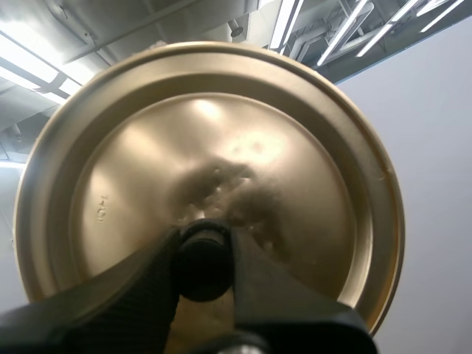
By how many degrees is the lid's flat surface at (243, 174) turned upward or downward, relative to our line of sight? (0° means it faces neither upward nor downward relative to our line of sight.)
3 deg downward

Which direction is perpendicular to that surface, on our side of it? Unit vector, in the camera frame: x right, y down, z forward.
(-0.01, 0.07, -1.00)

